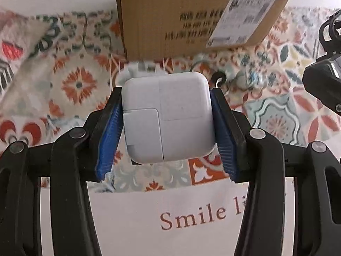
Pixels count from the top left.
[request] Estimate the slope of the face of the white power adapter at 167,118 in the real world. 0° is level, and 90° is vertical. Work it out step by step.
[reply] Normal (right, down, forward): [0.05, 0.12, -0.99]
Up: [0.09, -0.22, -0.97]
Result: 20 degrees
